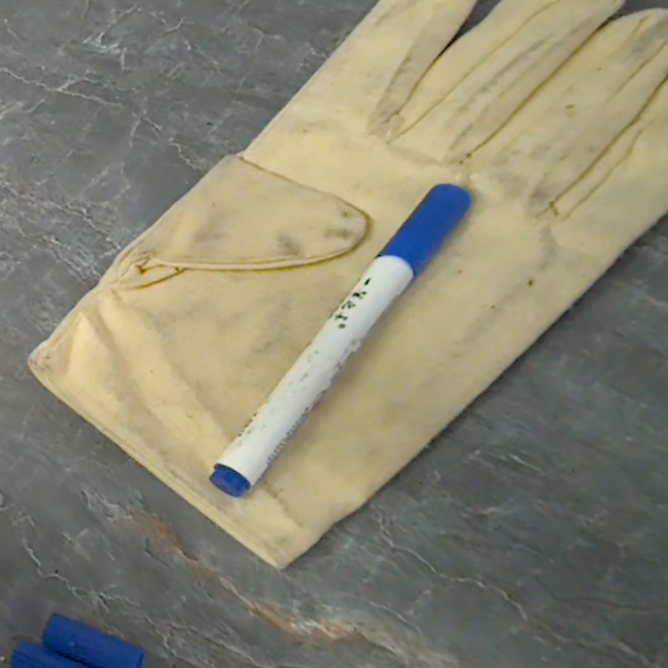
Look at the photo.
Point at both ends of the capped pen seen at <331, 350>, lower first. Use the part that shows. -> <221, 490> and <460, 187>
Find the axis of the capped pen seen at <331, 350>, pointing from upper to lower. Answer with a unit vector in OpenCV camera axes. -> [-0.49, 0.75, -0.45]
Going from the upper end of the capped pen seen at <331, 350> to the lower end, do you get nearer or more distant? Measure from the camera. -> nearer
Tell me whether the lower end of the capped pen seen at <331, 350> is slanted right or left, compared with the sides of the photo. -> left
